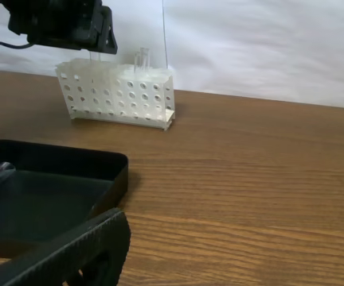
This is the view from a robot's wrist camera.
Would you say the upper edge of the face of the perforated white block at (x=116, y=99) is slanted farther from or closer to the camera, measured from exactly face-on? Closer to the camera
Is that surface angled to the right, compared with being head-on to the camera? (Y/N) N
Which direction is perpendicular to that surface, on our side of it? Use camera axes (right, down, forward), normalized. [-0.31, 0.52, -0.79]
